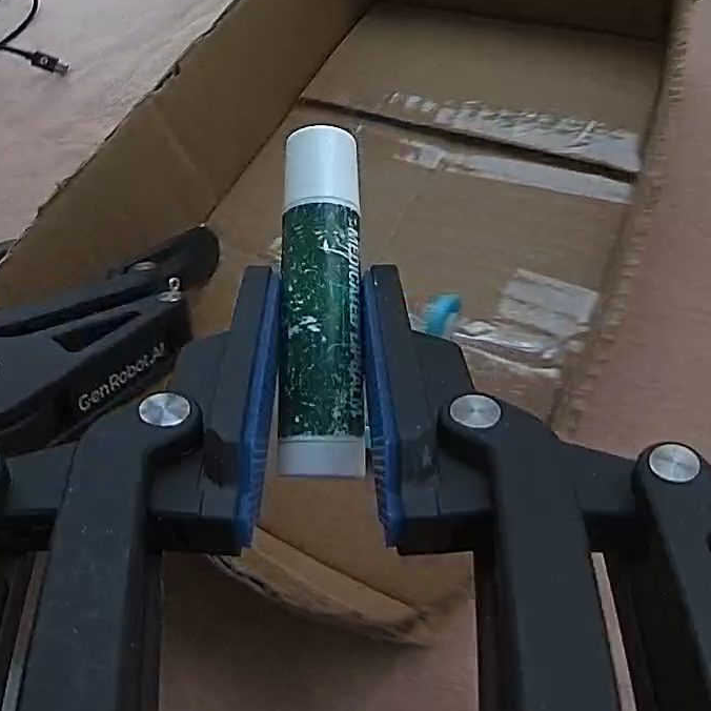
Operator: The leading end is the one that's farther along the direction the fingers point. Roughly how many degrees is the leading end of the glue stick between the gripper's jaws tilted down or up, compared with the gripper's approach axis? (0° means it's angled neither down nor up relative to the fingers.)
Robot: 38 degrees up
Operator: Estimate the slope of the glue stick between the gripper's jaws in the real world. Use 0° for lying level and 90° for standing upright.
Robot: 9 degrees
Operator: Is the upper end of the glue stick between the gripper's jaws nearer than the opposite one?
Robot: No
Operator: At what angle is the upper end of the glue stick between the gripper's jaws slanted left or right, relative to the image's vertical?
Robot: 0 degrees
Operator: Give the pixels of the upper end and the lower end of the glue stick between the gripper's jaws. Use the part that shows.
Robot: [323, 124] and [320, 480]
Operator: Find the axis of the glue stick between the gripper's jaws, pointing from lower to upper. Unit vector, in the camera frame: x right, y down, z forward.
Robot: (-0.02, -0.96, 0.27)
